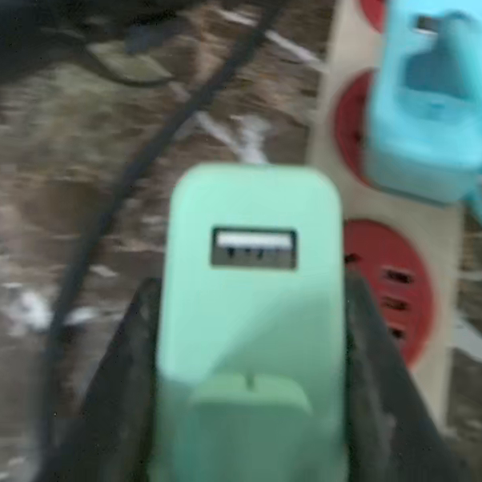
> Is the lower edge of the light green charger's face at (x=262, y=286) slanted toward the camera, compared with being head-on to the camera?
no
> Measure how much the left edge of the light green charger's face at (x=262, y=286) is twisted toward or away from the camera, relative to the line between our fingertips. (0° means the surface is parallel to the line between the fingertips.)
0°
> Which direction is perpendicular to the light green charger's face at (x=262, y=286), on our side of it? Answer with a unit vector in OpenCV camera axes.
x=-0.02, y=0.08, z=-1.00
